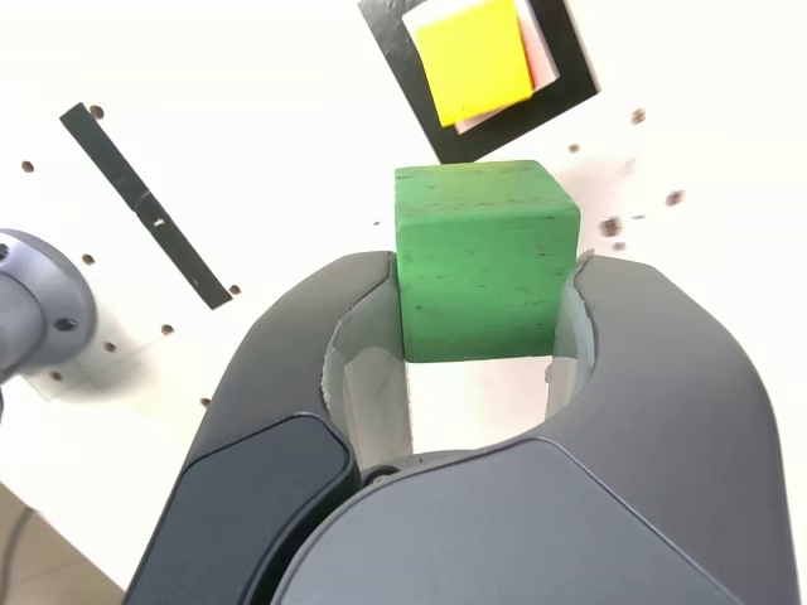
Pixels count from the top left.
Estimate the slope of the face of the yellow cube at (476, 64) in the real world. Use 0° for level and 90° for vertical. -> 1 degree
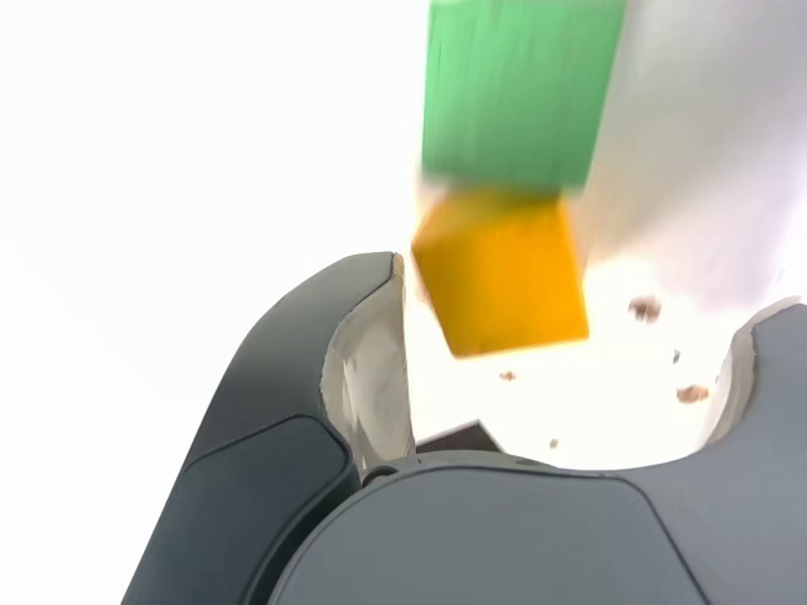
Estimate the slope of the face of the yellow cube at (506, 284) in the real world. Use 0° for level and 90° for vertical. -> 5 degrees
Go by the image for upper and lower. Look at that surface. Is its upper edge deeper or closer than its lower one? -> closer
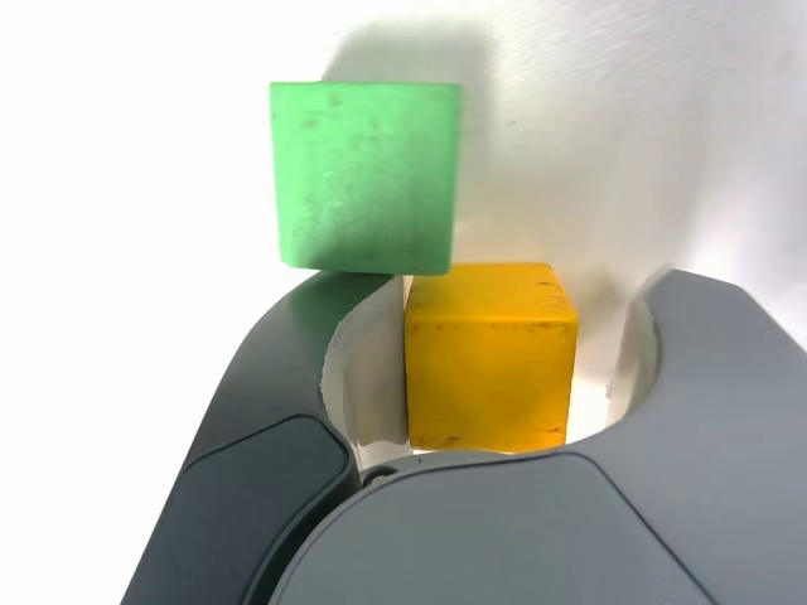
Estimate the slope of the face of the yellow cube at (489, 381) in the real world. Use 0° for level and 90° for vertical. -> 7 degrees
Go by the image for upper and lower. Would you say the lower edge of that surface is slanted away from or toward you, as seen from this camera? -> away from me
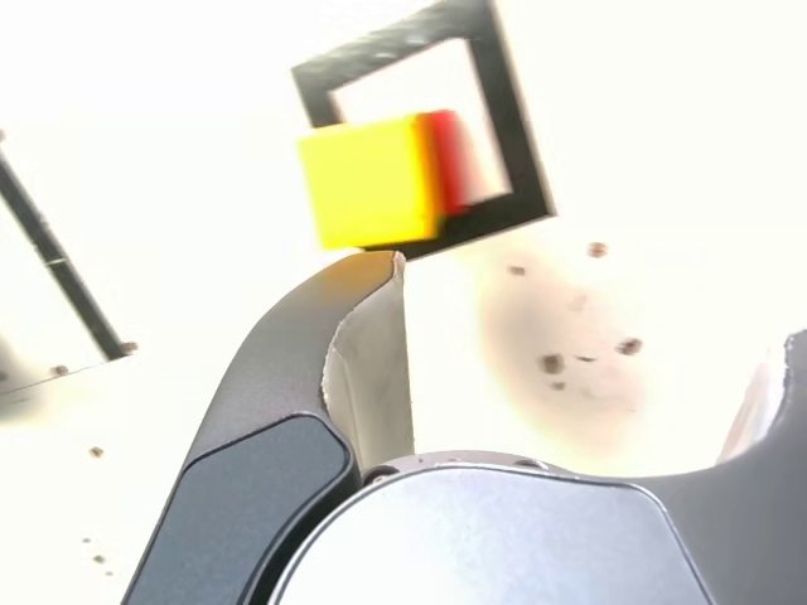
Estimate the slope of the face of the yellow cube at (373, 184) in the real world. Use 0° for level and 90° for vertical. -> 5 degrees
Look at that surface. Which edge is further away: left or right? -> the left edge
